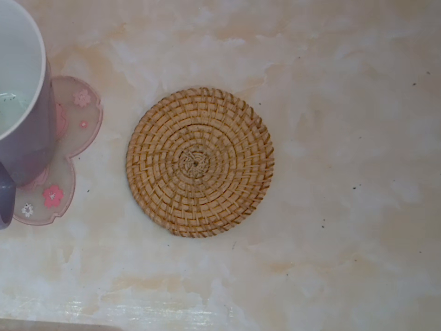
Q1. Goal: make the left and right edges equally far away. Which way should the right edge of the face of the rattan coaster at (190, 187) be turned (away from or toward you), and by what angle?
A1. turn it 16° toward me

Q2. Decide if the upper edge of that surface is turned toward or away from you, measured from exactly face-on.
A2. away from me

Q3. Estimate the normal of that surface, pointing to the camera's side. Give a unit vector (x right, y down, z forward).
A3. x=0.33, y=-0.33, z=-0.88

